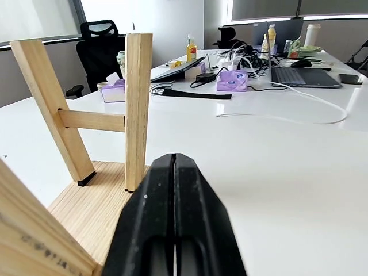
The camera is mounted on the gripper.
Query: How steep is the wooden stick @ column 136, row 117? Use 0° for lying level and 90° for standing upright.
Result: 76°
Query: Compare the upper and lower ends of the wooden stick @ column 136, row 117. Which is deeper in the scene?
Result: Lower
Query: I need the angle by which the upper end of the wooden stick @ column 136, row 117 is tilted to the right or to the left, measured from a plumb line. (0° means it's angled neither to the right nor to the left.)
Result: Right by 14°
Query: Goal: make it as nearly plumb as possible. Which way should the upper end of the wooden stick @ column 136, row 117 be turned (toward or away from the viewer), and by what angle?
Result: Turn it toward the viewer by 2°
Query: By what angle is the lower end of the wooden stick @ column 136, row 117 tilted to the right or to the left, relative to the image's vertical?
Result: Left by 2°
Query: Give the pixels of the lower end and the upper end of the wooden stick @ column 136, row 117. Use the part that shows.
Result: column 133, row 191 and column 139, row 31
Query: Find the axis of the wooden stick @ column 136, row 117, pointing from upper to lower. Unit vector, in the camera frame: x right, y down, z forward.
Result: x=-0.17, y=0.89, z=0.42
